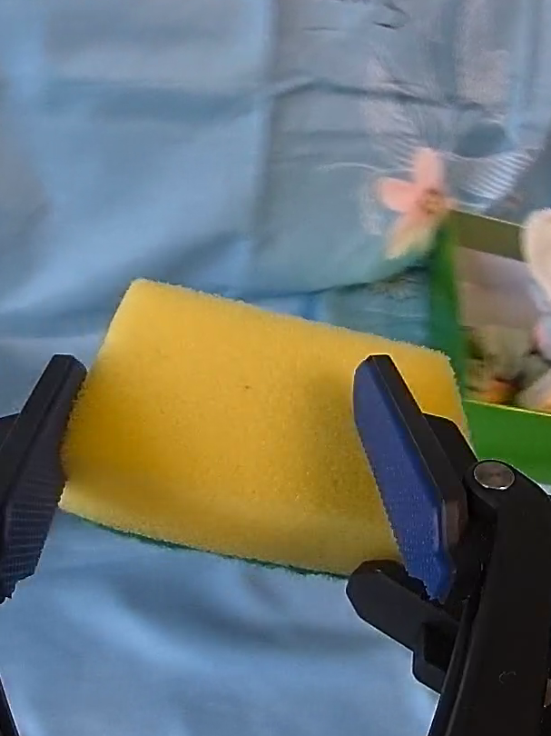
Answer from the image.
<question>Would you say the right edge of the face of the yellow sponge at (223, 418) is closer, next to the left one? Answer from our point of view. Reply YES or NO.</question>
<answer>NO</answer>
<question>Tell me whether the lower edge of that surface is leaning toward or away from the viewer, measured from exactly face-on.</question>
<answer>Toward.</answer>
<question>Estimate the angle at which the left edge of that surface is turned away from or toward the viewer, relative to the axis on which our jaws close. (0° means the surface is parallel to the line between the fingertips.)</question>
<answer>15 degrees toward.</answer>
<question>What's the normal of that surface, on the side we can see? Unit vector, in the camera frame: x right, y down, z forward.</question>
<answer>[0.34, -0.55, -0.76]</answer>
